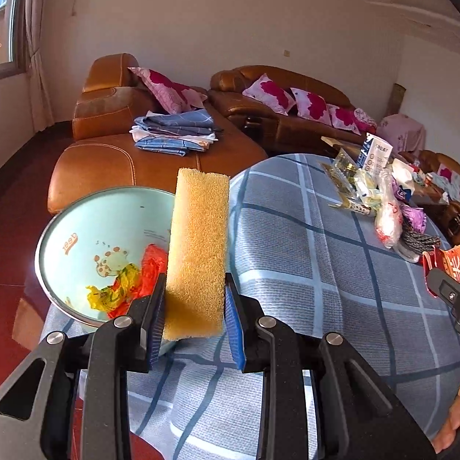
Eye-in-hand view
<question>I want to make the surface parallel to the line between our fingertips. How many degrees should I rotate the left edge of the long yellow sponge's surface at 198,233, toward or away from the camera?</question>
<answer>turn it 7 deg away from the camera</answer>
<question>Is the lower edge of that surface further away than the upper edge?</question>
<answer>no</answer>
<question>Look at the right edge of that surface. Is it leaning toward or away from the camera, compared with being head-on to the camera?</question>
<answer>away</answer>
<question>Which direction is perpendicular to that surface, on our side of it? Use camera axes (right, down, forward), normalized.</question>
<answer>(0.29, -0.25, -0.93)</answer>
